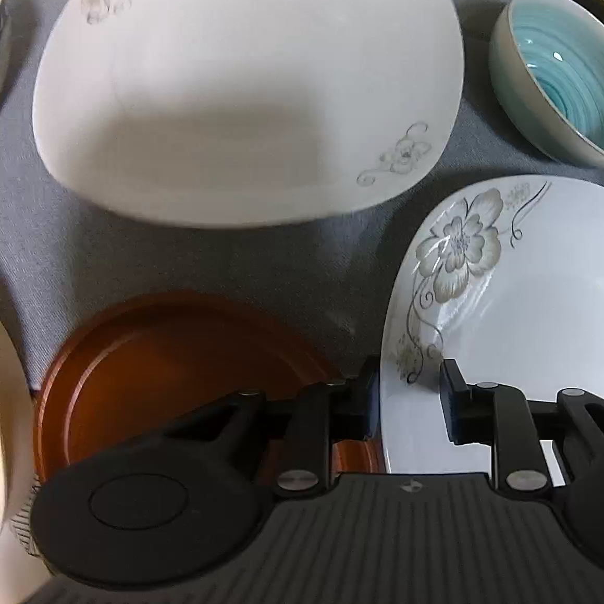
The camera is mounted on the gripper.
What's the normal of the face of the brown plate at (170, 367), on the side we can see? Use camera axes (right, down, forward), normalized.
(0.13, -0.04, -0.99)
